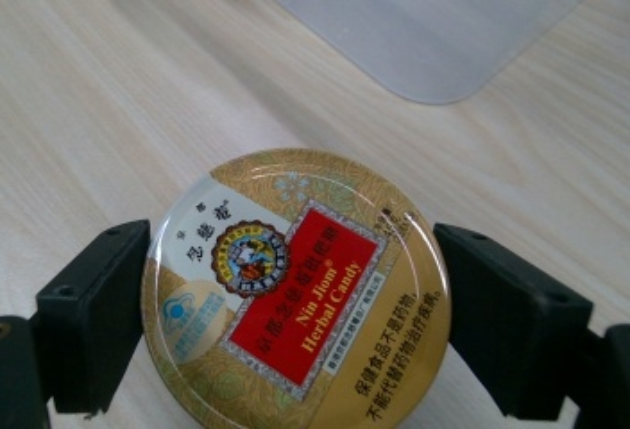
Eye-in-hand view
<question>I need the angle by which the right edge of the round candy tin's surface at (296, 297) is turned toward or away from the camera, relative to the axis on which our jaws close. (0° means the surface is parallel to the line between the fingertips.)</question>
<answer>1 degree toward</answer>
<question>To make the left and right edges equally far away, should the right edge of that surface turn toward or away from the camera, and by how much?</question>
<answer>turn it 6 degrees toward the camera</answer>
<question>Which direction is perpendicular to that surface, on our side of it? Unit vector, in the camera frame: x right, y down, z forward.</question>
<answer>(0.15, -0.23, -0.96)</answer>
